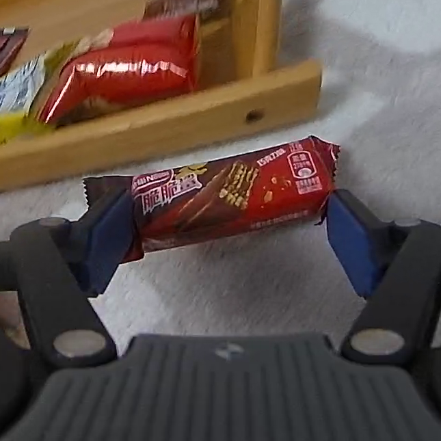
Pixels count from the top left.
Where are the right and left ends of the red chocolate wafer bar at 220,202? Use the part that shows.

345,171 and 93,228

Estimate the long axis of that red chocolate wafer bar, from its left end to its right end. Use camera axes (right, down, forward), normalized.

x=0.97, y=-0.23, z=0.01

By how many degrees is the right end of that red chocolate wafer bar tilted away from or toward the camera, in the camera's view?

away by 1°

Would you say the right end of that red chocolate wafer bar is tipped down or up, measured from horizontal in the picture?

up

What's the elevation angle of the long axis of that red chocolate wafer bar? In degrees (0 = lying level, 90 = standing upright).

10°

